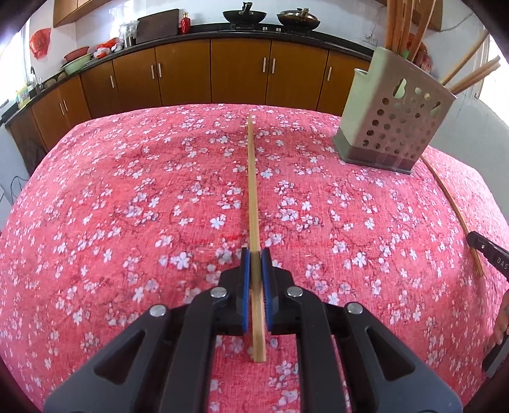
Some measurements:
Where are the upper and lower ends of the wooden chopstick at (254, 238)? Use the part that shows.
(249, 113) and (259, 362)
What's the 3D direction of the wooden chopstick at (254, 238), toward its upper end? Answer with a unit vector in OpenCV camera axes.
(-0.03, -0.77, 0.64)
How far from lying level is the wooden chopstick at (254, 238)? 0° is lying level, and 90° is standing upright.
1 degree
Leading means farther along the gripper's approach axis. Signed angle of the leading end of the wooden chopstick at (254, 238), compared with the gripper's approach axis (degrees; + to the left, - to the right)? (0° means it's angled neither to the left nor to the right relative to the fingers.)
2
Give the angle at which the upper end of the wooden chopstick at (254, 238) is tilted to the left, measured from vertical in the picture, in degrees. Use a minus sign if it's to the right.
2
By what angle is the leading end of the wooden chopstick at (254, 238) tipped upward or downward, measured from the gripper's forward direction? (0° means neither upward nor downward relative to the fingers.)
35 degrees upward
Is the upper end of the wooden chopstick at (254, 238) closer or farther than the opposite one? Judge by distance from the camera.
farther
